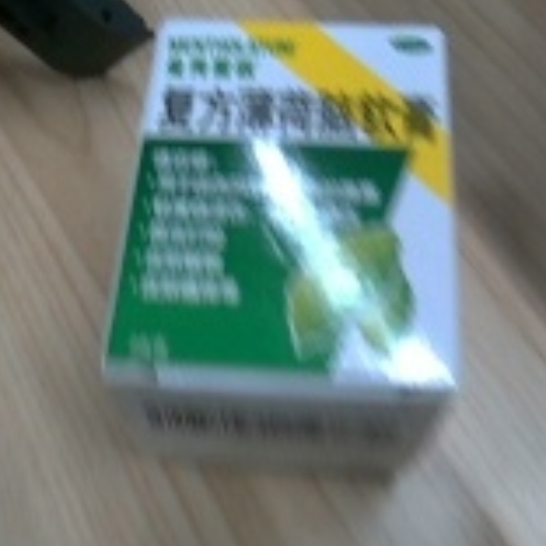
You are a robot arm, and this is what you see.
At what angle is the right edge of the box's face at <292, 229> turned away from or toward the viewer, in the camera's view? 0 degrees
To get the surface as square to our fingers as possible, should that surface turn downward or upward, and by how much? turn it 44 degrees down
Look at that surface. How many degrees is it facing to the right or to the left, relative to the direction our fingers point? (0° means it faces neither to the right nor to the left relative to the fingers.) 5 degrees left
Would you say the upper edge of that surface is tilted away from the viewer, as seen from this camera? yes
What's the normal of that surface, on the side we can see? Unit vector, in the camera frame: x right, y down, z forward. x=-0.02, y=-0.50, z=-0.87
